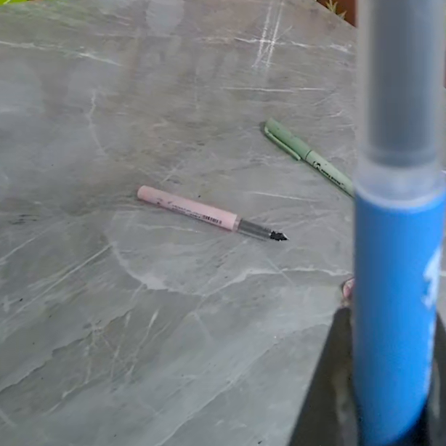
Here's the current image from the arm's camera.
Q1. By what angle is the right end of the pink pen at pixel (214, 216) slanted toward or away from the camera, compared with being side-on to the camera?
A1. 6 deg toward

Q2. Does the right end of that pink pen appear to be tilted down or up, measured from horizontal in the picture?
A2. down

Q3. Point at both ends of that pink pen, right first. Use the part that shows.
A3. (286, 239) and (137, 191)

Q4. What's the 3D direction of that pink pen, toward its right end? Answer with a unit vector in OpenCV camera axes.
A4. x=0.94, y=0.33, z=-0.08

